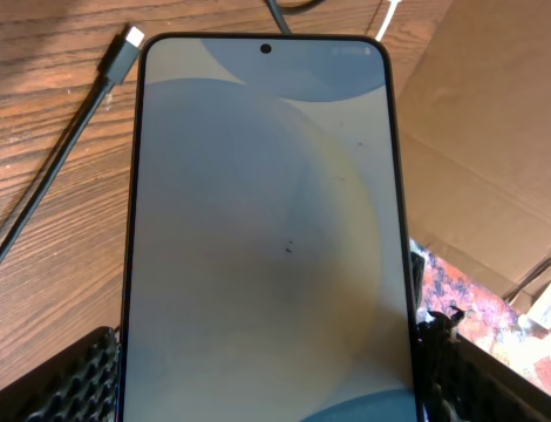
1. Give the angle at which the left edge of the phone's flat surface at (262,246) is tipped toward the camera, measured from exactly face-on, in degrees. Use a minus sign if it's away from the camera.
3
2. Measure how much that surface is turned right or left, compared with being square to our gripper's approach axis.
Right by 2 deg.
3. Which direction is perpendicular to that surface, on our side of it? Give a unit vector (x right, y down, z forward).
(0.08, -0.15, -0.99)
